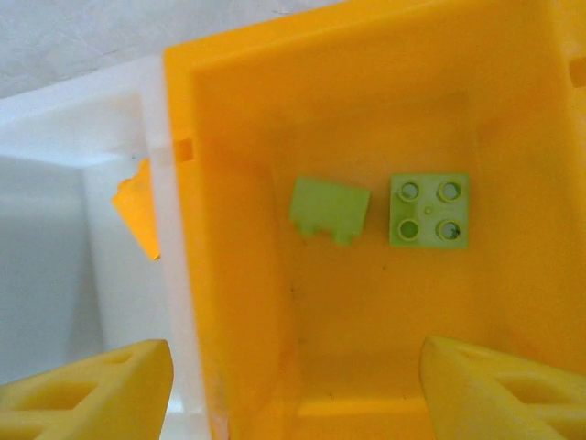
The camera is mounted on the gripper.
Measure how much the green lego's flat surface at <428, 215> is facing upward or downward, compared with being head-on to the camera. 0 deg
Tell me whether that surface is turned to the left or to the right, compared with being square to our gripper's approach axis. Left
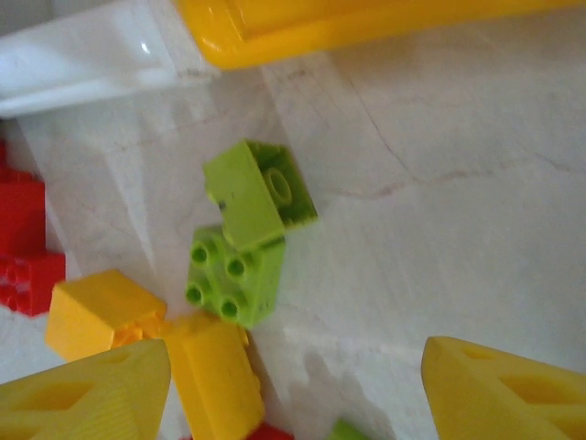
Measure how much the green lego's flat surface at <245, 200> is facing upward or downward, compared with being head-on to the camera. 5 deg down
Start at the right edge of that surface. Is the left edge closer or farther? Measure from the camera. Farther
